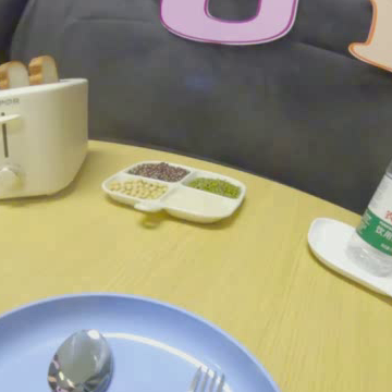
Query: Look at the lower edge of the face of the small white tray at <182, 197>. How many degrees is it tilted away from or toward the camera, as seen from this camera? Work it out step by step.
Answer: Normal (right, down, forward): [0.18, -0.88, -0.44]
Result: 63° toward.
